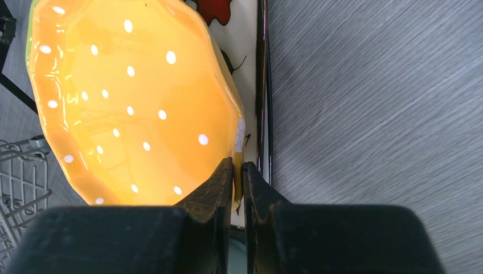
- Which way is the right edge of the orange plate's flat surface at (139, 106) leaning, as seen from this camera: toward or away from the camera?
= Toward.
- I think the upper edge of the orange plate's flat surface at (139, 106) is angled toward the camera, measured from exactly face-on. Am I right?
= Yes.
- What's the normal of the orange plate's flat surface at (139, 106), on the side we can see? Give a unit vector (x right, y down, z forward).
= x=-0.43, y=0.29, z=-0.86
